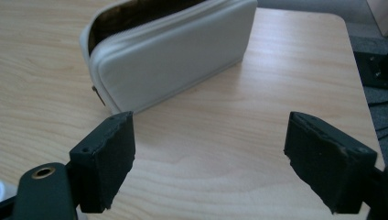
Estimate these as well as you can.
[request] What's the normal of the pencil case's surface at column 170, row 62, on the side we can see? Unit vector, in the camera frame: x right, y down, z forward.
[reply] (0.53, 0.66, -0.53)
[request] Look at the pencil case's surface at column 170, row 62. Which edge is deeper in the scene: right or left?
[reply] right
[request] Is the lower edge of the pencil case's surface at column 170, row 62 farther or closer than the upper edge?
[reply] farther
